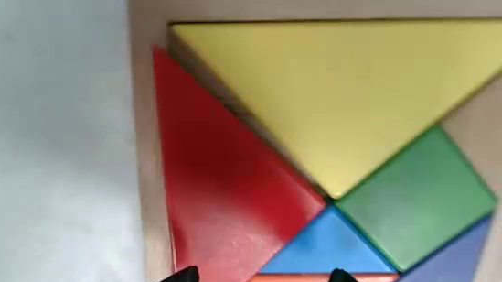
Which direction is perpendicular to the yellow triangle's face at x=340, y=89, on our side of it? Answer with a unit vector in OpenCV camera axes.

[0.15, 0.26, -0.96]

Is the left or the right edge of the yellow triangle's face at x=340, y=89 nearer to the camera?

The left edge

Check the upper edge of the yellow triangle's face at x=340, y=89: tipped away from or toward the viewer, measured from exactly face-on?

Toward the viewer

